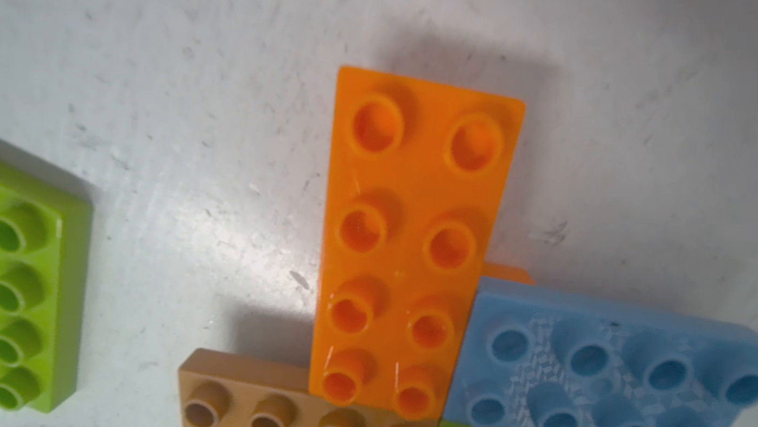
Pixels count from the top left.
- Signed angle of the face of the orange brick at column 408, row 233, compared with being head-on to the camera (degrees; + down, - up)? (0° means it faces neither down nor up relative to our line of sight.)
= 17
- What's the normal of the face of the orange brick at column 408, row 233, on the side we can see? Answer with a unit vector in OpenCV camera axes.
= (0.04, 0.24, -0.97)
